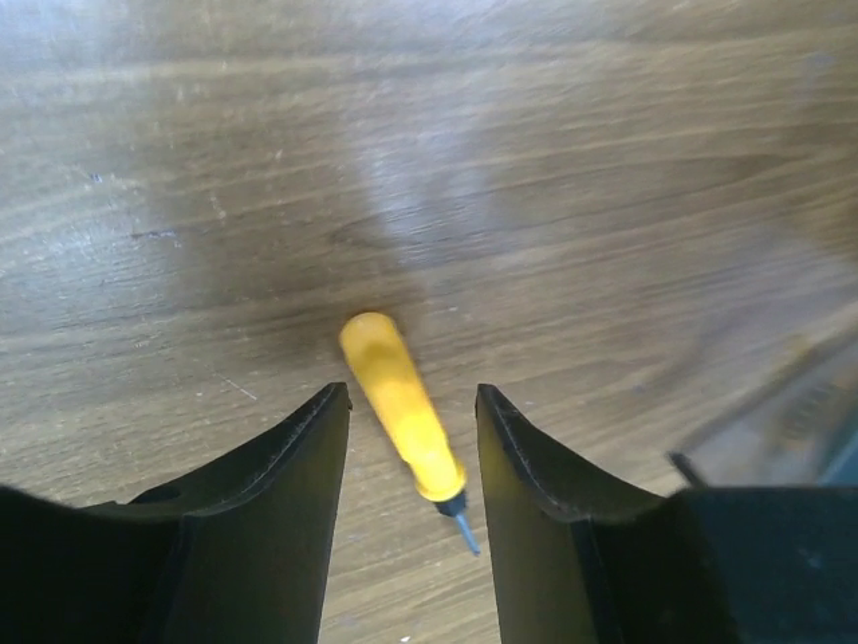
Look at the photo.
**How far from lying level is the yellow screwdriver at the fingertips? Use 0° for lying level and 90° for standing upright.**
4 deg.

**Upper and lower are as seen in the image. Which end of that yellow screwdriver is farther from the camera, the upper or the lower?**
Lower.

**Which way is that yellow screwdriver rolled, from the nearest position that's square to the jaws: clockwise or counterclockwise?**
Counterclockwise.

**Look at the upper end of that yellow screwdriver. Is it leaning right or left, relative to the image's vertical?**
Left.

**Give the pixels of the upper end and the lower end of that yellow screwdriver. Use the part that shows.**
(358,314) and (478,554)

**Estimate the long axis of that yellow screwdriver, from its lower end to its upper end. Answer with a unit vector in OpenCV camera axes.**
(-0.30, -0.75, -0.59)

